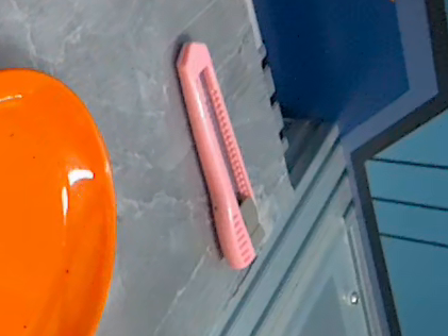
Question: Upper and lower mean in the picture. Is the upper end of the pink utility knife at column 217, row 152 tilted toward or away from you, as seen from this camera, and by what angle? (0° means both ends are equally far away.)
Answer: 30° toward.

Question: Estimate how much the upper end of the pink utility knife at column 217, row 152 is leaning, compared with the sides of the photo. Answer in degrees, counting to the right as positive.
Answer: -15

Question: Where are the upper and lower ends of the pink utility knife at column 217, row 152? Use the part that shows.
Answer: column 188, row 43 and column 248, row 268

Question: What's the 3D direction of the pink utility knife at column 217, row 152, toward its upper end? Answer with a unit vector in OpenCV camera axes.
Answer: x=-0.19, y=-0.84, z=-0.51

